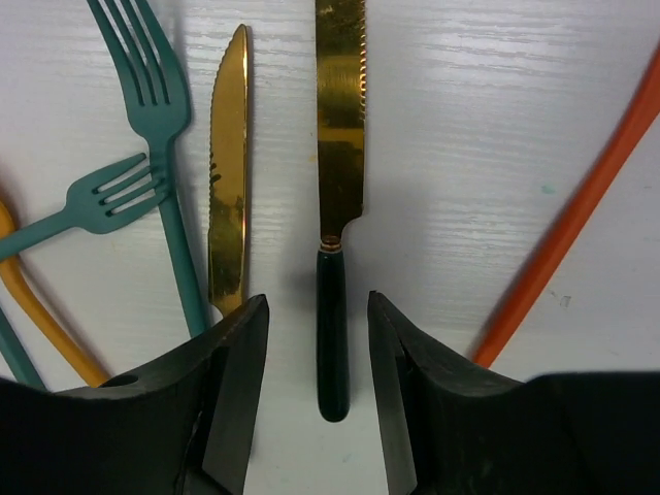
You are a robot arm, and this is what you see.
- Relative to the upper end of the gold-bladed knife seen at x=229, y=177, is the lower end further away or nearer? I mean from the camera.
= further away
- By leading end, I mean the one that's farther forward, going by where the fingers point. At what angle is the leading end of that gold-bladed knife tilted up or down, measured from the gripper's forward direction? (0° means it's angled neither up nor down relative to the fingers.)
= 62° up
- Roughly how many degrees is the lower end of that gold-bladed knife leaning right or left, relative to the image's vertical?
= 2° left
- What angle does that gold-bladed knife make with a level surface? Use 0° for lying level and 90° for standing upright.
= 1°
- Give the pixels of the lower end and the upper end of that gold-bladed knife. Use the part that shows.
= x=225, y=316 and x=234, y=23
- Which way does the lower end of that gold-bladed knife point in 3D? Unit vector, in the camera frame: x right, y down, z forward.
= x=-0.12, y=0.92, z=0.37
